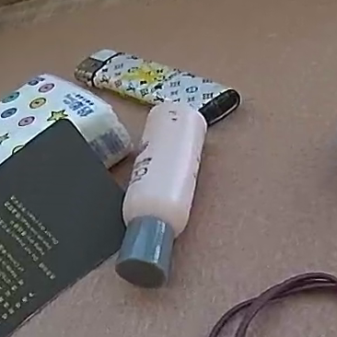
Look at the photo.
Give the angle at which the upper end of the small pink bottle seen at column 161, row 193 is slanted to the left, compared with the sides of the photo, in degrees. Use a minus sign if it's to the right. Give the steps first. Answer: Ends: upper column 181, row 102; lower column 139, row 286
Result: -13
